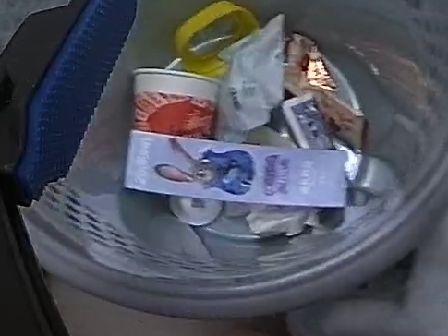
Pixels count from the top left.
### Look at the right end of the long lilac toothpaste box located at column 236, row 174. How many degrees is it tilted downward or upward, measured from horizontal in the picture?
Down by 6 degrees

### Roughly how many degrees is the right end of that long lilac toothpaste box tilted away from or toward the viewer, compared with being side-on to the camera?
Away by 5 degrees

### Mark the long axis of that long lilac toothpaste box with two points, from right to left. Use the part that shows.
column 347, row 182 and column 126, row 157

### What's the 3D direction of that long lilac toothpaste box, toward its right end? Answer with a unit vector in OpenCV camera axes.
[0.99, 0.11, 0.06]

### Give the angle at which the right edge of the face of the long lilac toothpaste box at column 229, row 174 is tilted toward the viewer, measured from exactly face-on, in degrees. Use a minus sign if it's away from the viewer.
-4

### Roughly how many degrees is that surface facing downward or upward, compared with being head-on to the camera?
0 degrees

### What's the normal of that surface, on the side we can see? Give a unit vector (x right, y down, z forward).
[0.06, -0.01, -1.00]

